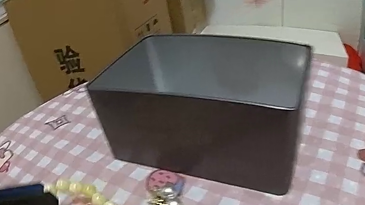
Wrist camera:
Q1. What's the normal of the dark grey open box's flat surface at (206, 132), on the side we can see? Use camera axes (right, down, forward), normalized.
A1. x=-0.40, y=0.55, z=-0.74

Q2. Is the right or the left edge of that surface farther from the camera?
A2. the left edge

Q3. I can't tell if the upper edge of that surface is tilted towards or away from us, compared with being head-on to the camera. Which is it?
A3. towards us

